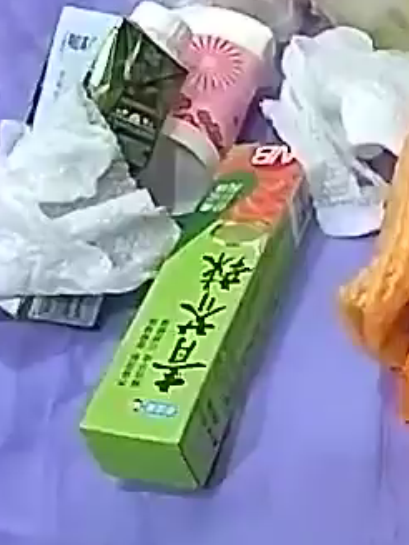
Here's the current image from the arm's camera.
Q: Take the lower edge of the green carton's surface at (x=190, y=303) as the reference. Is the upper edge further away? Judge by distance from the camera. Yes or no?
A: Yes.
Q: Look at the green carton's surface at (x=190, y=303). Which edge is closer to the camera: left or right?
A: The right edge.
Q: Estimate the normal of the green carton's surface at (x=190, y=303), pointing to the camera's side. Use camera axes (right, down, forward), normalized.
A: [-0.30, -0.70, -0.65]
